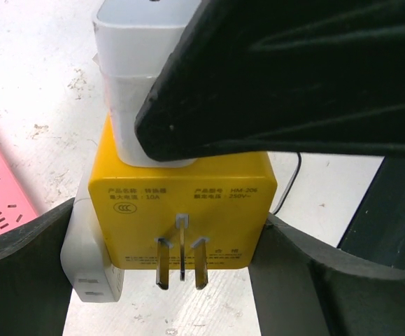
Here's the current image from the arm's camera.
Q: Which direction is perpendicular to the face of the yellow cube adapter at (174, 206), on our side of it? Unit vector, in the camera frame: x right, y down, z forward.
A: x=0.09, y=0.62, z=-0.78
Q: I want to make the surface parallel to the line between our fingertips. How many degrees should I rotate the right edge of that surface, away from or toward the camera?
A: Turn it toward the camera by 2°.
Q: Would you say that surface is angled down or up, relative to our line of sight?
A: Down.
